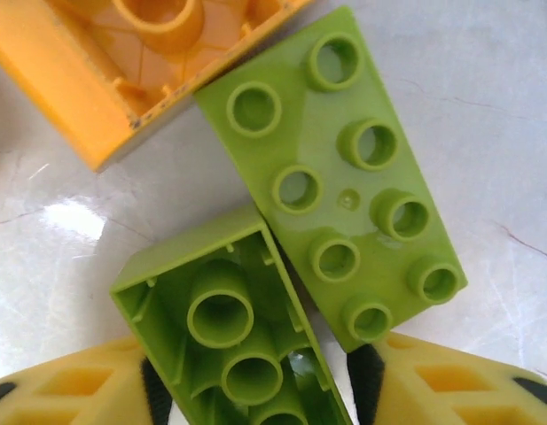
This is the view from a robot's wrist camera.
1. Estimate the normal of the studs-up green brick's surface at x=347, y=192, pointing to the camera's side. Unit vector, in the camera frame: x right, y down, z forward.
x=0.14, y=0.24, z=-0.96
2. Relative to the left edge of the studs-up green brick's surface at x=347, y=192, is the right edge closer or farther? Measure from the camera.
Farther
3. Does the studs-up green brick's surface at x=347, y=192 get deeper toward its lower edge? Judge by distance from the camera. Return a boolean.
True
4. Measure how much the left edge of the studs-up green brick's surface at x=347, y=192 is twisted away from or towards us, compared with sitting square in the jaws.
Towards by 5°
